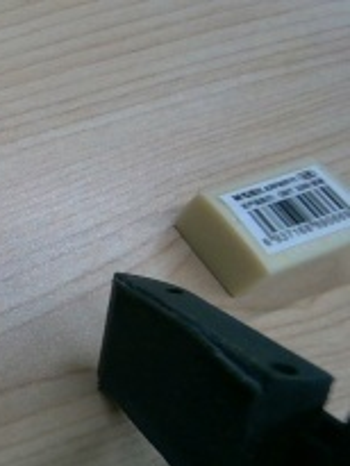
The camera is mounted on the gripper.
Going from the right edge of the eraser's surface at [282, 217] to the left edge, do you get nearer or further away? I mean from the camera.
Nearer.

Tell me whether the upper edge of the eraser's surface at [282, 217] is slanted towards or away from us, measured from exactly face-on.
Away from us.

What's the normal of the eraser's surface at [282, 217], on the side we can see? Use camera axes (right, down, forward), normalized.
x=0.45, y=-0.52, z=-0.72

